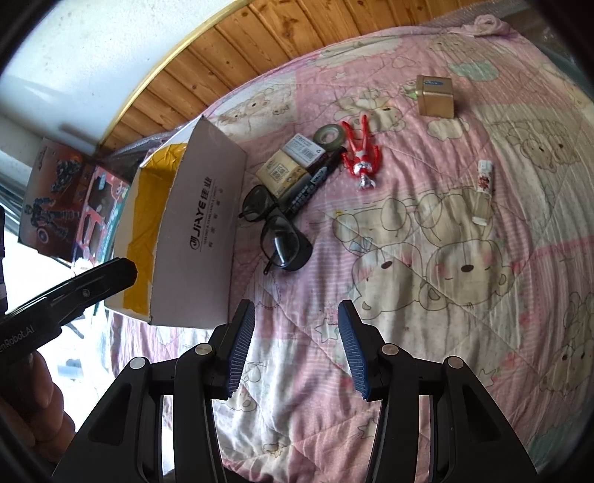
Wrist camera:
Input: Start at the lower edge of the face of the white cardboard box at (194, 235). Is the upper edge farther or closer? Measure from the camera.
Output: Farther.
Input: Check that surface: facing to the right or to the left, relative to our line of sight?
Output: Right.
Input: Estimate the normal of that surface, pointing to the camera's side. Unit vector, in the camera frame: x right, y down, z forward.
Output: (0.88, -0.11, -0.47)
